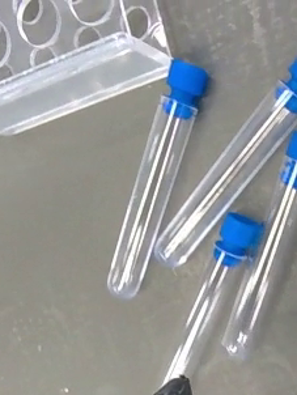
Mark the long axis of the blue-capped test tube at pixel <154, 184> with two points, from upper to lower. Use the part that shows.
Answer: <192, 64> and <119, 297>
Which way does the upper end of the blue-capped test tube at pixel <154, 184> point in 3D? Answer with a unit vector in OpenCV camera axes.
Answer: (0.30, -0.92, -0.26)
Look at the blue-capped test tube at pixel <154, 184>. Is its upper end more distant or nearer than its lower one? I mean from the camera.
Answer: nearer
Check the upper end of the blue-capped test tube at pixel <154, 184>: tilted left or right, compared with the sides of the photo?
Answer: right
